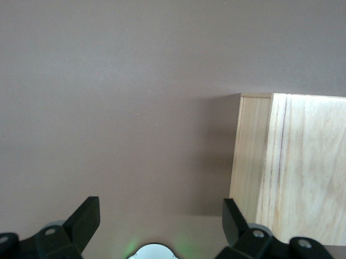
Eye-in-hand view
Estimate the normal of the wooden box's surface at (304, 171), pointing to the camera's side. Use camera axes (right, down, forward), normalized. x=0.01, y=0.16, z=-0.99
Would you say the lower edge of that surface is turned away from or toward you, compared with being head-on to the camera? away from me
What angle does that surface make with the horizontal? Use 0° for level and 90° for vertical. 1°
